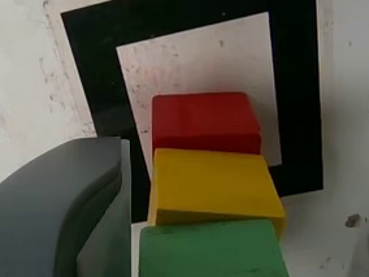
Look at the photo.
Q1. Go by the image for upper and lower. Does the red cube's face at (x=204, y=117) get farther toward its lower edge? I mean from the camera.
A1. Nope

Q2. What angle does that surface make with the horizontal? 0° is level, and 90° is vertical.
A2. 89 deg

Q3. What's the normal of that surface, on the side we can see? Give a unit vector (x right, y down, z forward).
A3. x=-0.01, y=-0.88, z=-0.47

